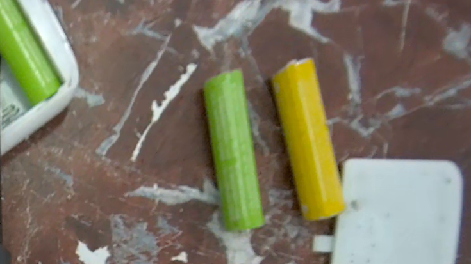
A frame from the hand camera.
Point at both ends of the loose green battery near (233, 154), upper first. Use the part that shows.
(221, 73) and (244, 231)

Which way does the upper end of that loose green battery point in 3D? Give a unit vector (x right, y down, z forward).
(-0.21, -0.97, 0.10)

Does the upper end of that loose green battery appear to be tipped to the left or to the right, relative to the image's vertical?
To the left

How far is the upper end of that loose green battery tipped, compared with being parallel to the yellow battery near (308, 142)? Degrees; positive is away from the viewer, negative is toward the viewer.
3

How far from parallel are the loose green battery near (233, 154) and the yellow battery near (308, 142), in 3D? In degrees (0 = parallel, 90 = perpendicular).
6°

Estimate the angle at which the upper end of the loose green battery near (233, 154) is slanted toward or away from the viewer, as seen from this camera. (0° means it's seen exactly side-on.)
Away from the viewer by 4°

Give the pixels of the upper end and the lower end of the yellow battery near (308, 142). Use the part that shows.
(289, 63) and (326, 219)

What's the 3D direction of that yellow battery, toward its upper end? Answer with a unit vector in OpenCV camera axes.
(-0.30, -0.95, 0.06)

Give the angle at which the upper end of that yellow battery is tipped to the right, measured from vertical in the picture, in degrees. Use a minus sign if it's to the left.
-13

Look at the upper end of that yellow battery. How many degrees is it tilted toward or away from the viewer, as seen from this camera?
0°

